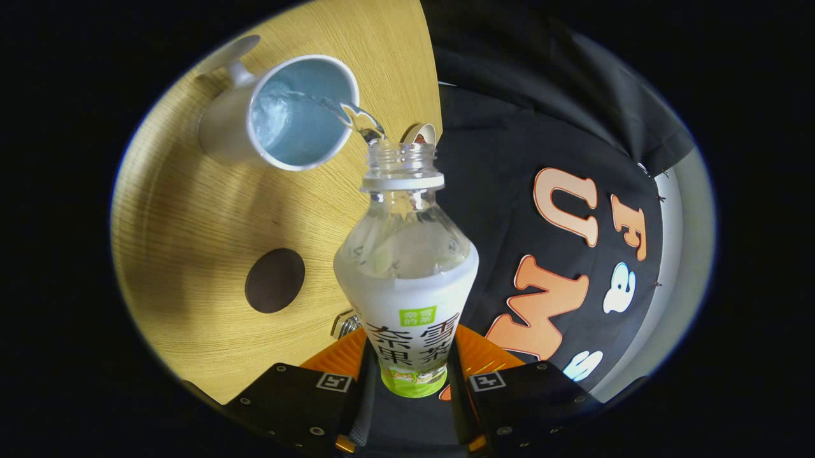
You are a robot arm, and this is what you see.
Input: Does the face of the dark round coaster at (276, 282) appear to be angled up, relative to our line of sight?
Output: no
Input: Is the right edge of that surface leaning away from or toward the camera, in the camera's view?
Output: away from the camera
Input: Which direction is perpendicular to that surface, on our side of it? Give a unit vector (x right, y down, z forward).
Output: (0.90, 0.31, -0.31)
